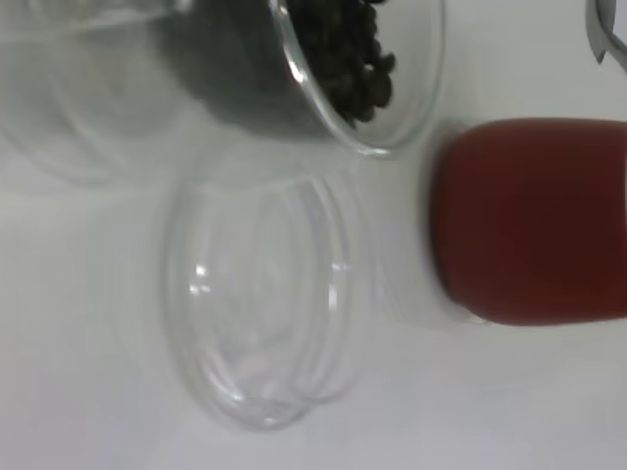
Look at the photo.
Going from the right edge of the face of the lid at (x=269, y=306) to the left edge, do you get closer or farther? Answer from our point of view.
closer
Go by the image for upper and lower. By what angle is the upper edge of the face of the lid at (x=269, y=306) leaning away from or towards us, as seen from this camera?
towards us by 3 degrees
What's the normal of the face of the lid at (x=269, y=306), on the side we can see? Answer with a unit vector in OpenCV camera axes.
(0.84, -0.01, -0.54)
